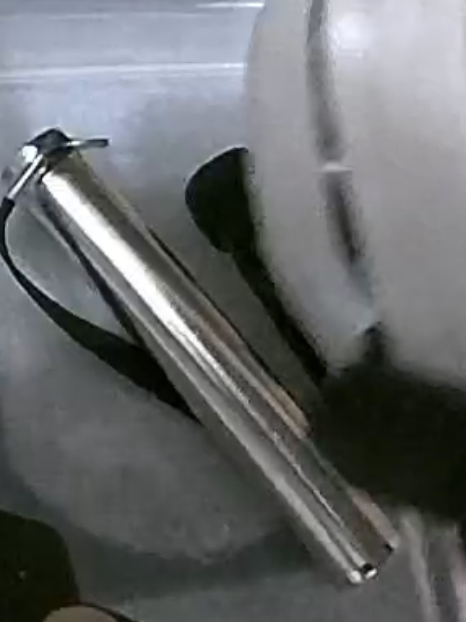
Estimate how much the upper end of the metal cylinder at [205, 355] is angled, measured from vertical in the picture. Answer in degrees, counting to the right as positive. -38
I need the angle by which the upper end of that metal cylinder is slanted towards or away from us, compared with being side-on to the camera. Towards by 7 degrees.
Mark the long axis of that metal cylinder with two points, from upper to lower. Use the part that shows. [31, 140] and [371, 575]
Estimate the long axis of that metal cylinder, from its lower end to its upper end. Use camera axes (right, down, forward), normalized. x=-0.63, y=-0.77, z=-0.09
